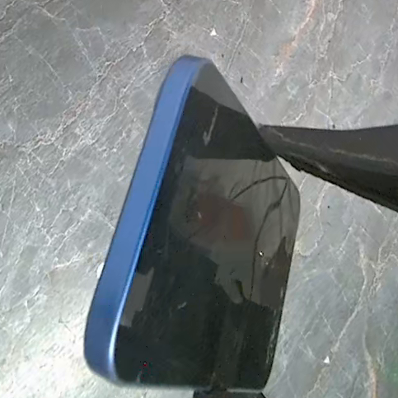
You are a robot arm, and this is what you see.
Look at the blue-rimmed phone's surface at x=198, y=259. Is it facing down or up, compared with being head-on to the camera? down
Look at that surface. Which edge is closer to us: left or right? the left edge
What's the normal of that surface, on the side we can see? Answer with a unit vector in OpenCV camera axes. (0.88, 0.23, -0.41)
